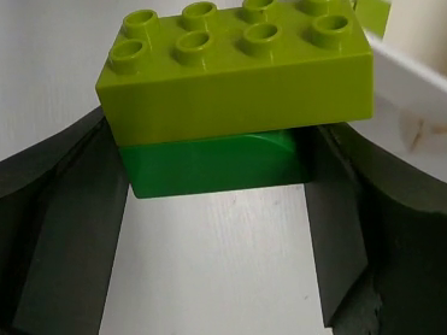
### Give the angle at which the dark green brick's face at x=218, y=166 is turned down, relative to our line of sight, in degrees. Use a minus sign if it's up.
49

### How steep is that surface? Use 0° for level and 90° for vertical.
48 degrees

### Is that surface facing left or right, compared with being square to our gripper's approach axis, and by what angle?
2 degrees right

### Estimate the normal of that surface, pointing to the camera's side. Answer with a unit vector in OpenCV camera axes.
x=0.00, y=0.76, z=-0.65

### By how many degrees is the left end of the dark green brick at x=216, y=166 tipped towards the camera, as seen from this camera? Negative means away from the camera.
-7

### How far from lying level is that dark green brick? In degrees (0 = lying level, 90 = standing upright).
13 degrees

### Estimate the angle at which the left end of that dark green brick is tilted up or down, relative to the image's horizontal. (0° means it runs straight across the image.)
5 degrees down

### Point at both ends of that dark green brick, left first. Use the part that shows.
x=120, y=175 and x=309, y=157

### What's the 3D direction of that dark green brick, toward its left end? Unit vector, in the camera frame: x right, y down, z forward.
x=-0.99, y=0.09, z=0.10

